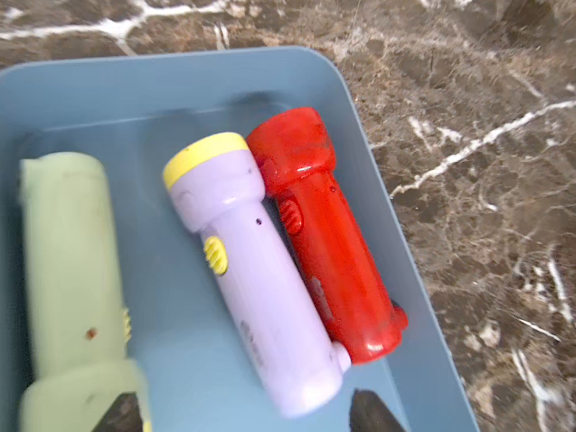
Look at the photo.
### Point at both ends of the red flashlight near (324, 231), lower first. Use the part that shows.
(372, 361) and (281, 113)

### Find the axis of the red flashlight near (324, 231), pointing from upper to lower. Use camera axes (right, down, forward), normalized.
x=0.35, y=0.93, z=-0.09

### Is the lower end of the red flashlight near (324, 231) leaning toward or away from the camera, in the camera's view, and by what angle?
1 deg toward the camera

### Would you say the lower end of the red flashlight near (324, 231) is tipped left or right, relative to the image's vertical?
right

